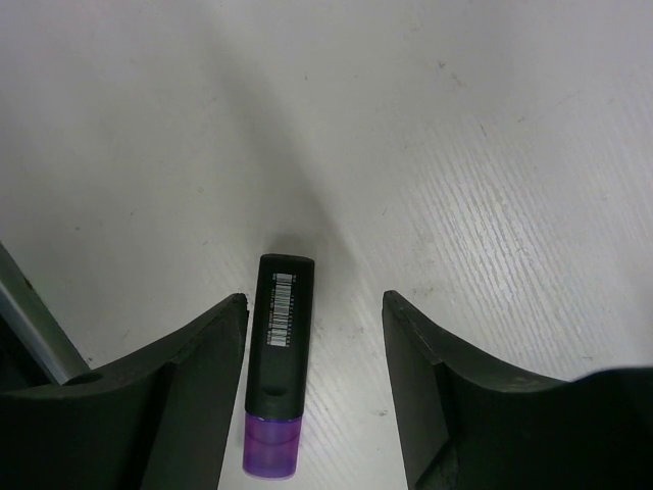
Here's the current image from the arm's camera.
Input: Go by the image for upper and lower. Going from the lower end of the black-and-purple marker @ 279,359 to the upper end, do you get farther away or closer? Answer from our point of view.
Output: Closer
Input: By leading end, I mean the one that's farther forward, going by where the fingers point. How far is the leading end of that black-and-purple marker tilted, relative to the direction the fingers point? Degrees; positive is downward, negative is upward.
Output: -48
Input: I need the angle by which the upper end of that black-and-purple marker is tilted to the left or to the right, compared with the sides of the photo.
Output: Right by 7 degrees
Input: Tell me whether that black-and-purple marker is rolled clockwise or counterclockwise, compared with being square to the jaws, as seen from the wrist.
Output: CW
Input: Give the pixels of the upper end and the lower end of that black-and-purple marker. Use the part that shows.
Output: 291,255 and 265,478
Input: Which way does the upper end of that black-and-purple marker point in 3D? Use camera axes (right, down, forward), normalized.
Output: (0.13, -0.98, -0.13)
